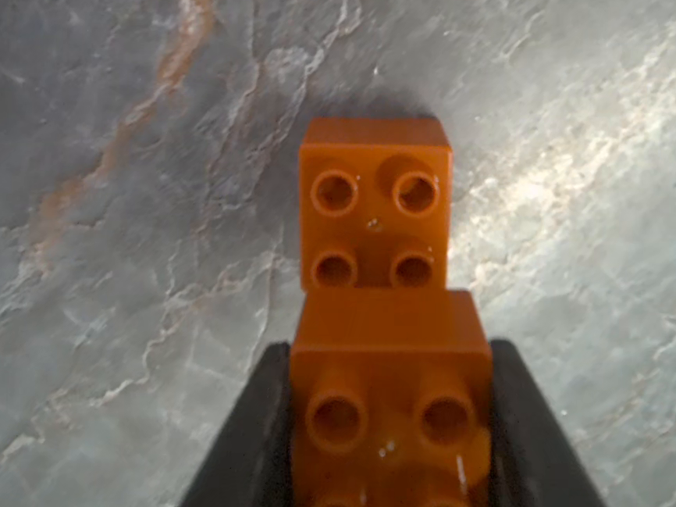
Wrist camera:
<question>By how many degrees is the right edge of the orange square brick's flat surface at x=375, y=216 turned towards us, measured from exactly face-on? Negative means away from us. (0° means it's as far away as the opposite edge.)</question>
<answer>0</answer>
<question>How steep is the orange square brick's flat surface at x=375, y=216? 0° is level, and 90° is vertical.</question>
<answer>6 degrees.</answer>
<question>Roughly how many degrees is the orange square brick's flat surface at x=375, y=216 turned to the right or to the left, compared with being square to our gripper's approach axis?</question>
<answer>0 degrees.</answer>
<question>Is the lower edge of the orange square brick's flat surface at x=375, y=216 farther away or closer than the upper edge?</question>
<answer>Farther away.</answer>
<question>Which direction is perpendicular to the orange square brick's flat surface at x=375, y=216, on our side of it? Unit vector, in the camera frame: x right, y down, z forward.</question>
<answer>x=-0.07, y=0.41, z=-0.91</answer>
